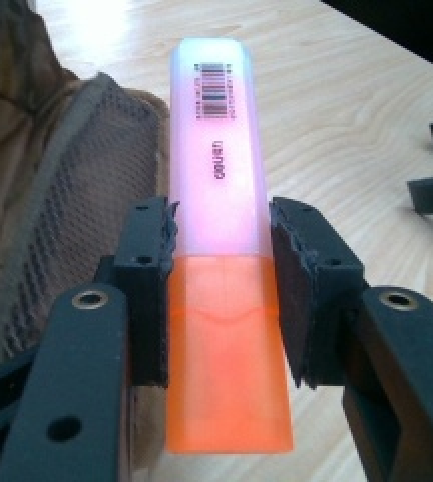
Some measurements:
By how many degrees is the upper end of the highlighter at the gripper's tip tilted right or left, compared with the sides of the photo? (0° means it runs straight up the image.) 3 degrees left
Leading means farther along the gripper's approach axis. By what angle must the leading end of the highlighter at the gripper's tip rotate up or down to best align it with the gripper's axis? turn it 45 degrees down
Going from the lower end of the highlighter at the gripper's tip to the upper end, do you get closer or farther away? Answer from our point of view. farther away
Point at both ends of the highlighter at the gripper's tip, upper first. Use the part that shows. (210, 37) and (230, 453)
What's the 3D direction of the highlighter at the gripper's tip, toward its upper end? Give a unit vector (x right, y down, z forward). [-0.04, -0.89, 0.46]
